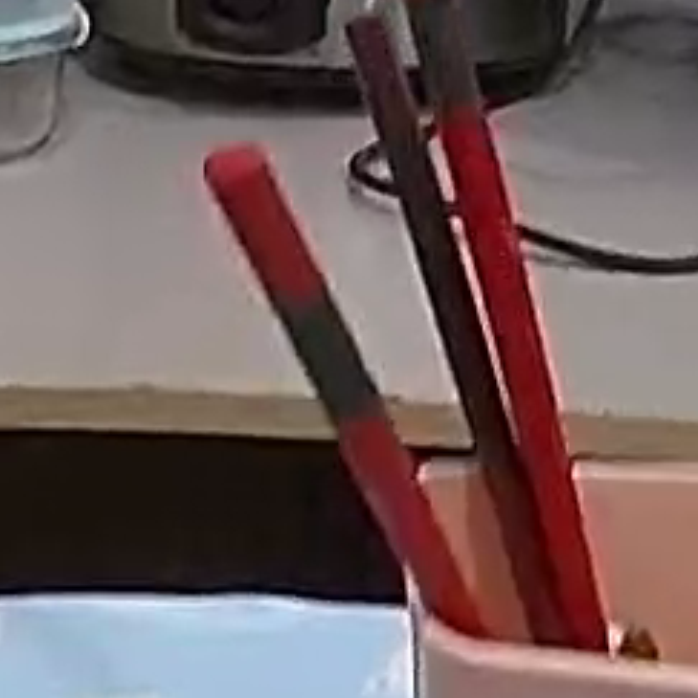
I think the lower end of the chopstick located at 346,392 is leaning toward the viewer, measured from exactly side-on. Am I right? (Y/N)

N

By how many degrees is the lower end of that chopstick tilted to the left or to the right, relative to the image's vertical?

to the right by 25 deg

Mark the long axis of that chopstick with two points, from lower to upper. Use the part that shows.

461,642 and 227,145

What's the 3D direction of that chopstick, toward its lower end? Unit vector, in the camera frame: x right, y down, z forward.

[0.33, 0.74, 0.58]

